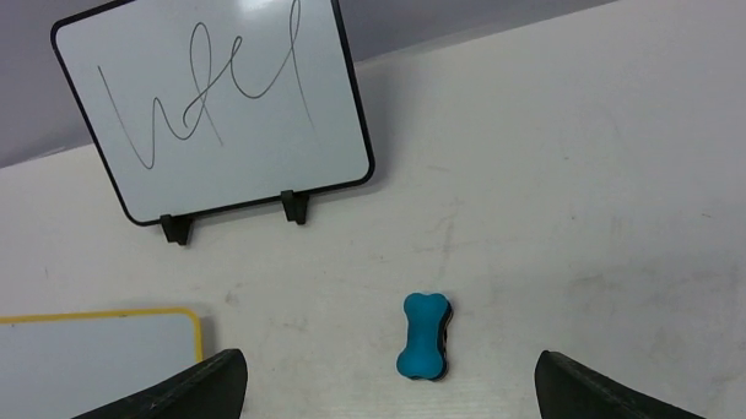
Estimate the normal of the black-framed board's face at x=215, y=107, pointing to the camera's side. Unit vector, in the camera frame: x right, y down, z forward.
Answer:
[-0.25, 0.25, -0.94]
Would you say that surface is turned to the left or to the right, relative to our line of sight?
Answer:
Left
